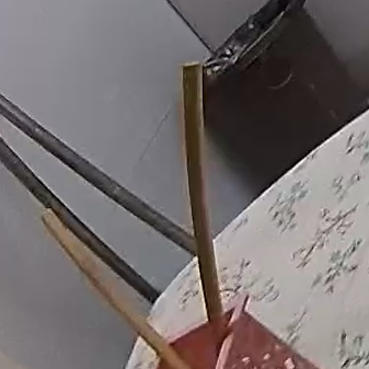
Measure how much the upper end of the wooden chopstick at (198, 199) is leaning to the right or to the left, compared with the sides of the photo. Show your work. Ends: upper (191, 62); lower (219, 335)
Result: 6° to the left
